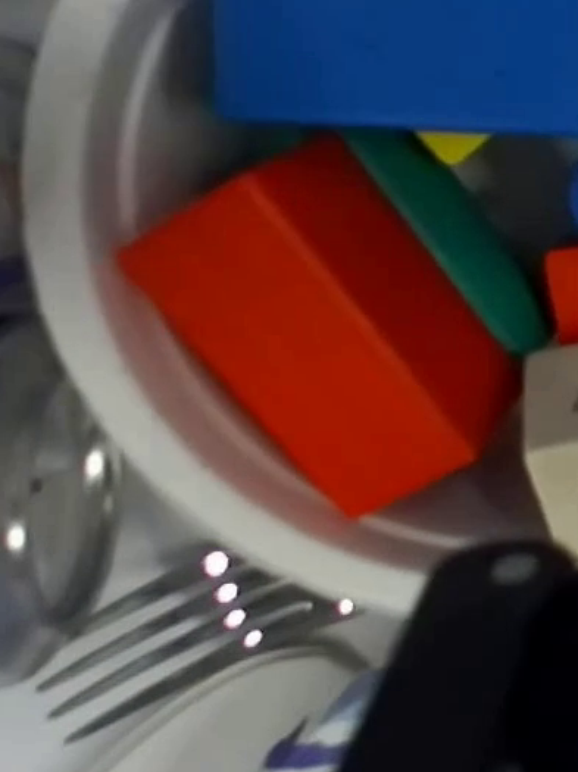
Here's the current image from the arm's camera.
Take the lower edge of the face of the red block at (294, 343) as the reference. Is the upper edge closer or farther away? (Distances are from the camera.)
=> Closer
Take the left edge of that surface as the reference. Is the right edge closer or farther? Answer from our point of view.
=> Closer
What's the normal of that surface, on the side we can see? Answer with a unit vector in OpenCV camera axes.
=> [-0.34, 0.43, -0.84]
